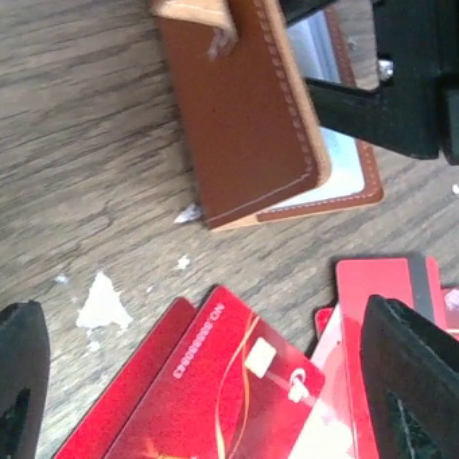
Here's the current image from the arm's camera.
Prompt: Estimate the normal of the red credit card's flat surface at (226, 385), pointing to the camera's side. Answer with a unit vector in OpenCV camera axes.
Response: [0.48, -0.12, -0.87]

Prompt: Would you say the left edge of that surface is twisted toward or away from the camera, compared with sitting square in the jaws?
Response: toward

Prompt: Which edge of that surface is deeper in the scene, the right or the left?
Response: the right edge

